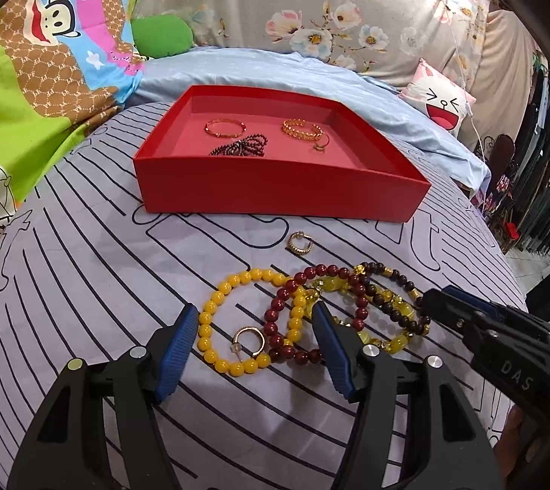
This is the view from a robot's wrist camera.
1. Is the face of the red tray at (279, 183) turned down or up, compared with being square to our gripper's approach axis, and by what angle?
38° down
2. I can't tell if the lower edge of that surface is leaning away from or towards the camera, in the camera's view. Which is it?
away
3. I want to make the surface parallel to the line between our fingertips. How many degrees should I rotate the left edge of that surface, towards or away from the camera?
turn it 4° away from the camera
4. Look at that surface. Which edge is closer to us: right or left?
left
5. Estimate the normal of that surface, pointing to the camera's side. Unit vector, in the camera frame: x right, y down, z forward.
[0.12, 0.80, -0.59]
